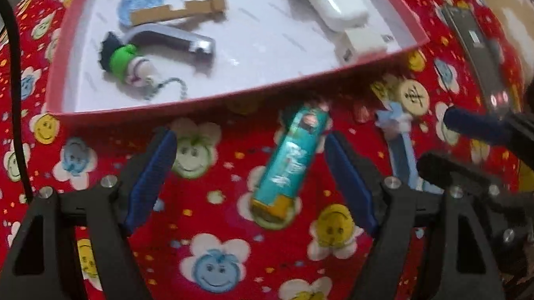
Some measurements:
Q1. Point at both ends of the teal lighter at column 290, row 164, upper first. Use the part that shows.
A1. column 315, row 101 and column 261, row 225

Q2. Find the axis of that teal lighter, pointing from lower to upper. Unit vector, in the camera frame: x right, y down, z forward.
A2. (0.41, -0.88, 0.23)

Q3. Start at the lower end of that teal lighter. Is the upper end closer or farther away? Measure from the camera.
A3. Farther away

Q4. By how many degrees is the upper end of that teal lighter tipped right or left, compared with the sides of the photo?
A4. Right by 24°

